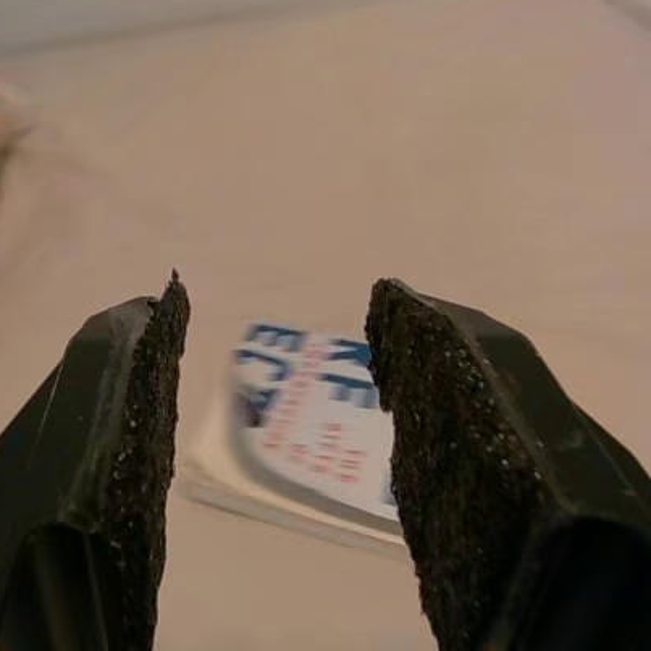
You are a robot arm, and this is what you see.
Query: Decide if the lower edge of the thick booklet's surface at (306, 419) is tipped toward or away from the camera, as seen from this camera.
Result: Toward
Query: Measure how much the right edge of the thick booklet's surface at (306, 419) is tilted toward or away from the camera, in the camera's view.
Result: 0 degrees
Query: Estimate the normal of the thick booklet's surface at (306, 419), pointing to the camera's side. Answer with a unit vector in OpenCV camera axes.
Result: (0.01, -0.75, -0.66)
